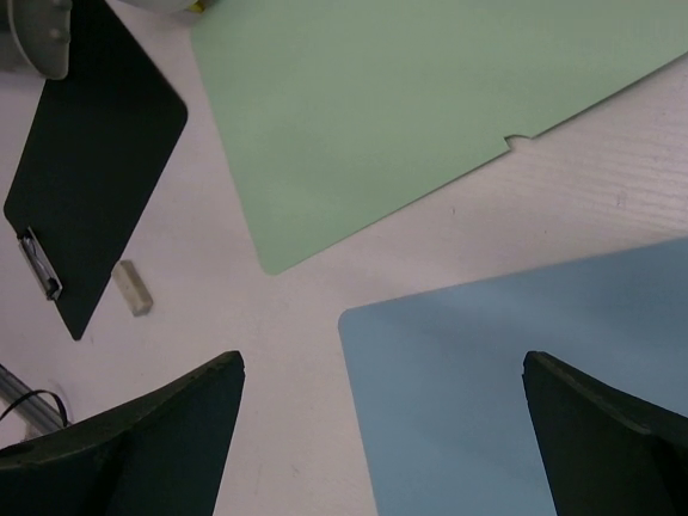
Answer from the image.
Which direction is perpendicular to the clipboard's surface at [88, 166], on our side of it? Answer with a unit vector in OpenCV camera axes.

(-0.59, 0.03, -0.80)

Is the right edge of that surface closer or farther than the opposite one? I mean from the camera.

Closer

